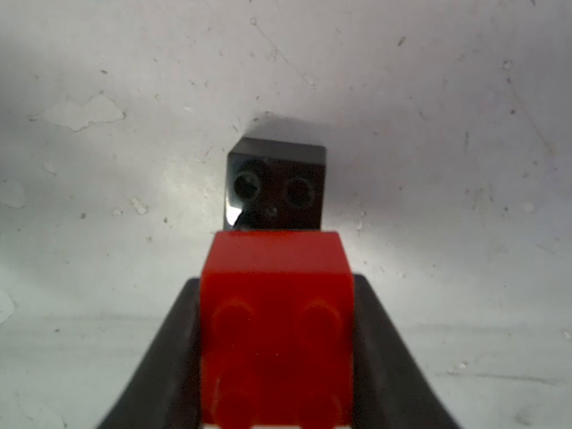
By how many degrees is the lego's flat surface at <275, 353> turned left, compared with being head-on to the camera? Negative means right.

0

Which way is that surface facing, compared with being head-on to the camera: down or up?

Down.

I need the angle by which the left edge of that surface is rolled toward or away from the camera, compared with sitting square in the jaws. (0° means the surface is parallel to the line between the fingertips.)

0 degrees.

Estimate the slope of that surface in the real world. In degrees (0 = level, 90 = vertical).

13 degrees.

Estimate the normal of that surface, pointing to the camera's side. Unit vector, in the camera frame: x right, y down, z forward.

x=0.03, y=0.25, z=-0.97

